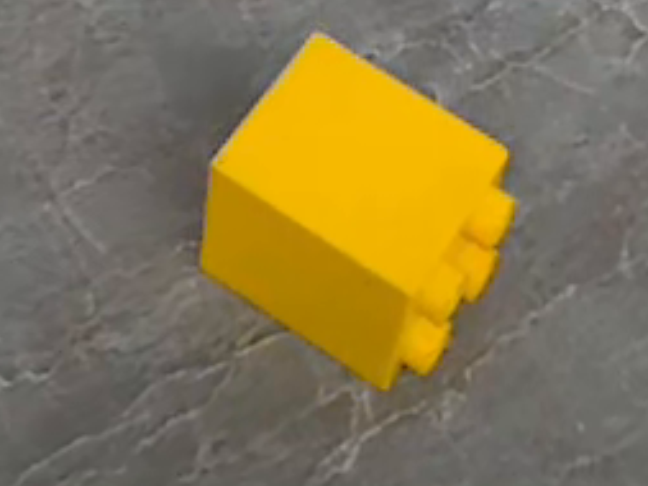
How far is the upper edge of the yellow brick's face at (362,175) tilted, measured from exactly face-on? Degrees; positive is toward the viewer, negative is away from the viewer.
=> -31
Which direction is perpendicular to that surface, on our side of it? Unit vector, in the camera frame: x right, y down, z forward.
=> [0.11, -0.49, -0.87]
